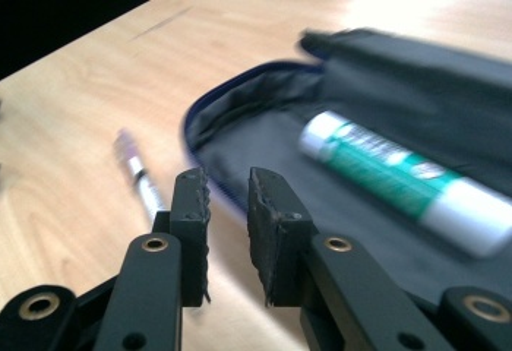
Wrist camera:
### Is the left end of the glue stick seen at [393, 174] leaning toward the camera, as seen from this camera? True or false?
false

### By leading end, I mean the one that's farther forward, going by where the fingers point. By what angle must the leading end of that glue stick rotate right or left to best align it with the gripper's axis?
turn it 40 degrees right

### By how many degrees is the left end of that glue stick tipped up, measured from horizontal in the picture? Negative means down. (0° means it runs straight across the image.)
30

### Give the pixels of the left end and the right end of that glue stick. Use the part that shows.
[307, 124] and [509, 240]

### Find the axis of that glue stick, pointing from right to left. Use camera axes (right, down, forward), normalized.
(-0.69, -0.55, 0.47)

